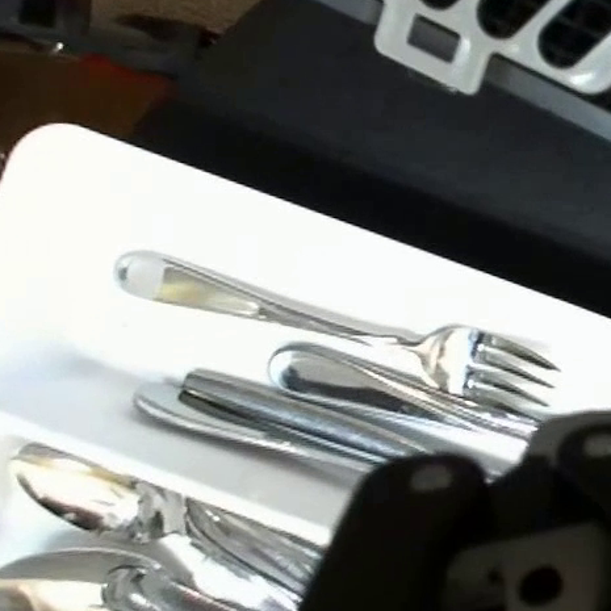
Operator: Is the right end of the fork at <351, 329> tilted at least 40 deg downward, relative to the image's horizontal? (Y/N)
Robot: N
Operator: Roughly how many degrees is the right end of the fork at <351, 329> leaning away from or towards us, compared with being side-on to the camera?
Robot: 22 deg towards us
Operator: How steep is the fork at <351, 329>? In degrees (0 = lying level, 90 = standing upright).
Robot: 1 deg
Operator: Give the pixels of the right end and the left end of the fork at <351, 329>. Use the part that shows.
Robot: <552, 385> and <116, 264>
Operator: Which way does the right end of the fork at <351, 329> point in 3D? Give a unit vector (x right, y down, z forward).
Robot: (0.88, 0.28, -0.40)
